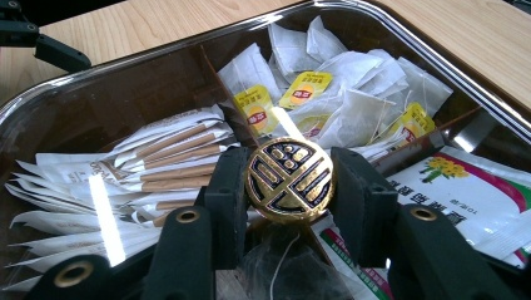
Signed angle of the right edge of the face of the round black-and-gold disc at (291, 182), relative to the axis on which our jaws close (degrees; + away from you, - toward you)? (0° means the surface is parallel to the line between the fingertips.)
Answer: -4
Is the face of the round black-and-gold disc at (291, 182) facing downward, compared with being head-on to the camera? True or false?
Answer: False
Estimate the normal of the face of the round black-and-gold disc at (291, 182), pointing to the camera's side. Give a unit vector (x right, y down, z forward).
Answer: (-0.06, -0.54, -0.84)
